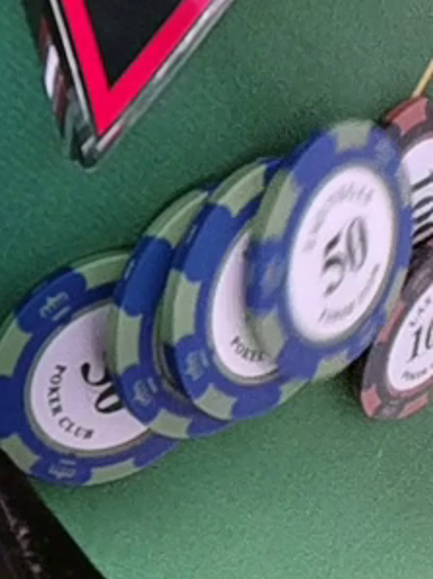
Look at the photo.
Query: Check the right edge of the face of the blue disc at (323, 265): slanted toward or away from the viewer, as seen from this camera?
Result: away
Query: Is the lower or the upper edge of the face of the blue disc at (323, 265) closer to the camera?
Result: upper
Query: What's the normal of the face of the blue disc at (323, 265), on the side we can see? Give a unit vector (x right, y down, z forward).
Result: [0.59, 0.28, -0.76]
